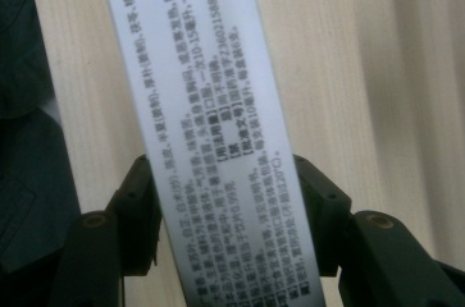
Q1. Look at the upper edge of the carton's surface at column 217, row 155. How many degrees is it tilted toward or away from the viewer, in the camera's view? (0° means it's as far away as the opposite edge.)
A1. 6° toward

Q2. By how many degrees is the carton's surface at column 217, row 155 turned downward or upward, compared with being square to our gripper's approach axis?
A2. 12° up

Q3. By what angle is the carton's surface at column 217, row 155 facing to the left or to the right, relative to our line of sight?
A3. 5° right

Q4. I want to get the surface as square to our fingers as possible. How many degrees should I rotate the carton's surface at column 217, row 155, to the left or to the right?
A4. 0°

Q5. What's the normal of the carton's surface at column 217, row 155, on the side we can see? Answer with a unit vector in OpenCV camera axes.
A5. (0.14, 0.10, -0.98)

